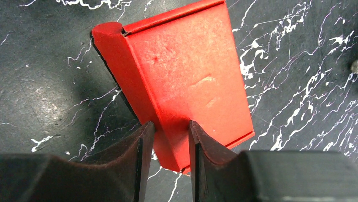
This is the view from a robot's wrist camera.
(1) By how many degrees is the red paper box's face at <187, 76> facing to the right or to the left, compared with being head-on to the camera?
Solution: 25° right.
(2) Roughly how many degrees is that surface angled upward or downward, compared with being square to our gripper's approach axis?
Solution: 36° up.
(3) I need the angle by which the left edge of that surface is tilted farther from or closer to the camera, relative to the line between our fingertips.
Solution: 22° closer.
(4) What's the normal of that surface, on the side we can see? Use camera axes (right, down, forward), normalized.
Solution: [0.38, 0.21, -0.90]
